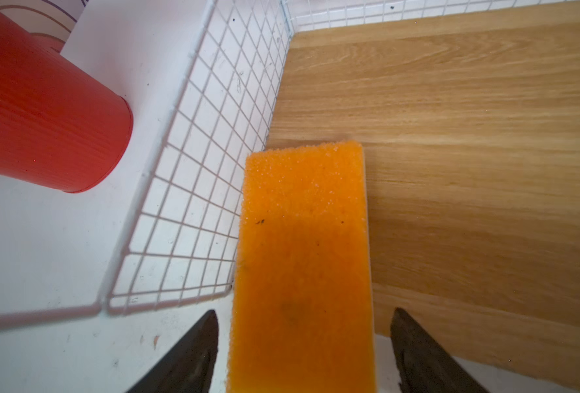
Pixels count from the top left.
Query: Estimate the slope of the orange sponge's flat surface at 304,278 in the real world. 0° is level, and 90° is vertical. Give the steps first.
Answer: Normal (right, down, forward): [-0.28, -0.29, -0.92]
Up: [-0.31, -0.29, -0.91]
Result: 2 degrees
